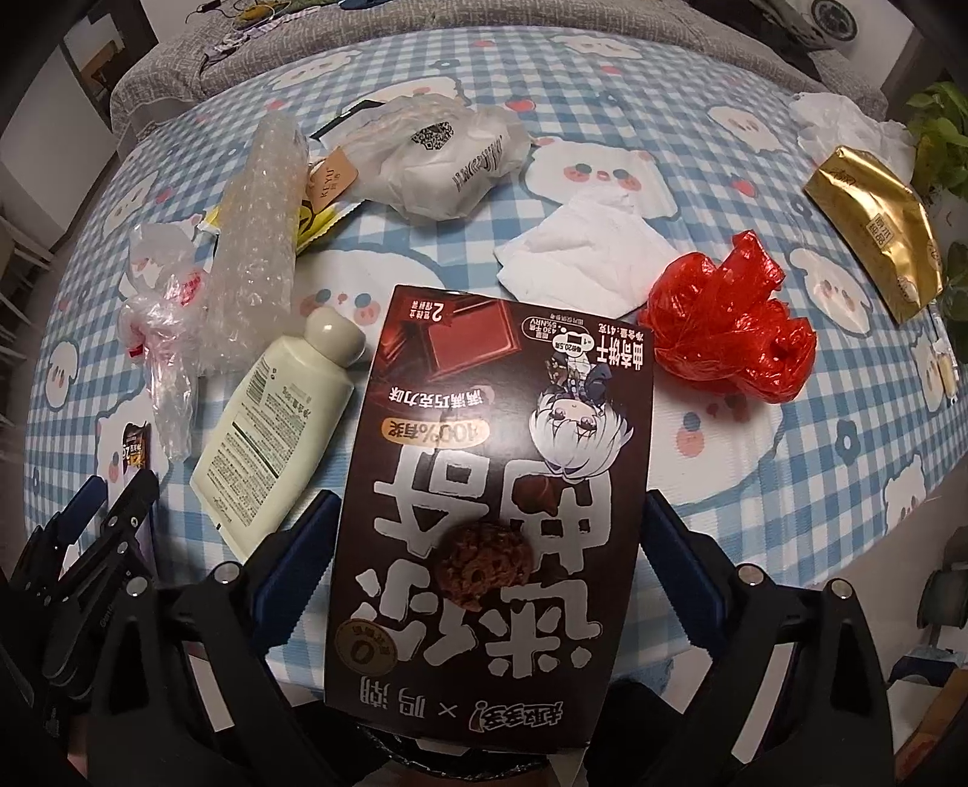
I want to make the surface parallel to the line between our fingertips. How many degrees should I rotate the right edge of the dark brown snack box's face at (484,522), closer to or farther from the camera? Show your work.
Normal (right, down, forward): x=-0.01, y=-0.26, z=-0.96
Line between the fingertips: x=1.00, y=0.00, z=-0.02
Result: turn it closer to the camera by 1°
